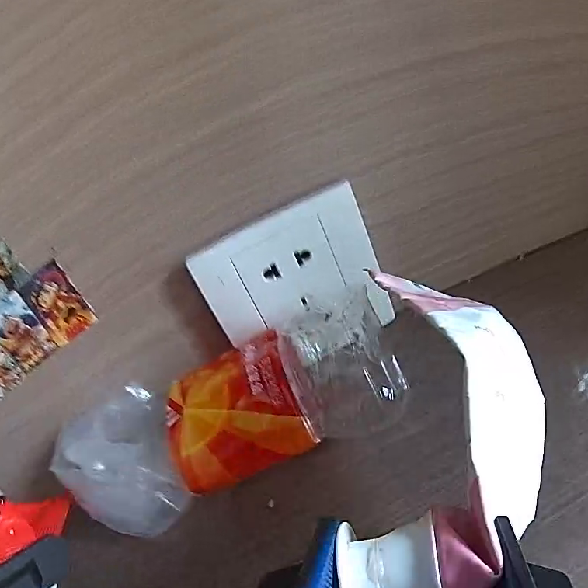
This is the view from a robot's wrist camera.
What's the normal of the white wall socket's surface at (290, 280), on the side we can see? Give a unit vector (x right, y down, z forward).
x=0.20, y=0.35, z=-0.92

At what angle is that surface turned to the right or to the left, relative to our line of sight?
12° to the right

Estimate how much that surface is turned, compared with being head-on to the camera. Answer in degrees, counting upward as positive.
-19

